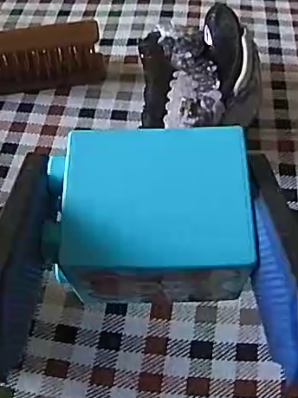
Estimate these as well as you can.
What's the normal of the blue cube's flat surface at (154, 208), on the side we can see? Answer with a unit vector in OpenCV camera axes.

x=-0.04, y=-0.43, z=-0.90

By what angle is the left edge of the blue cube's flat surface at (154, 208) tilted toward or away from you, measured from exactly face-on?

Away from me by 2°.

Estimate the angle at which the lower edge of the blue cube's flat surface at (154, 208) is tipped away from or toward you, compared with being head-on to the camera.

Toward me by 24°.

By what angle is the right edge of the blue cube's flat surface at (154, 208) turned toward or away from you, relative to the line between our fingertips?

Toward me by 3°.

